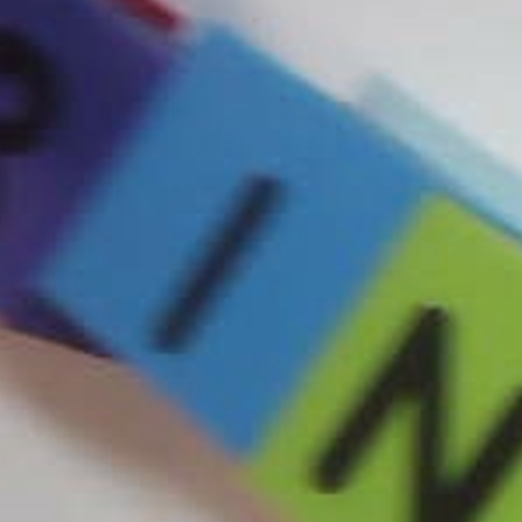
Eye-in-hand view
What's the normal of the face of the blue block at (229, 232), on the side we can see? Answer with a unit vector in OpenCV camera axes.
x=-0.57, y=-0.23, z=-0.79

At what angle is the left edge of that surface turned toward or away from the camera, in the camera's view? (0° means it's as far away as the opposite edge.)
37 degrees away from the camera

